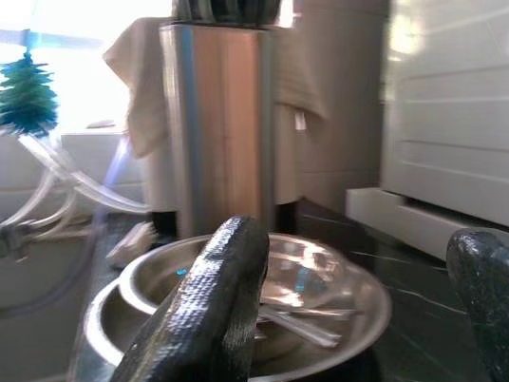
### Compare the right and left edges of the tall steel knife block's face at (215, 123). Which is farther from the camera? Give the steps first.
Normal (right, down, forward): x=-0.07, y=0.16, z=-0.98
Result: the left edge

